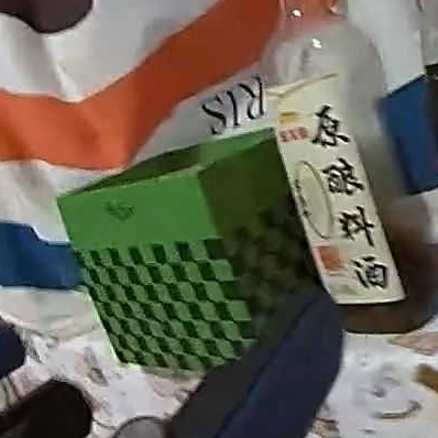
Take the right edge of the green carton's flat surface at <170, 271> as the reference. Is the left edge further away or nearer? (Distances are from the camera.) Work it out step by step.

Normal (right, down, forward): (-0.65, 0.37, -0.67)
Result: further away

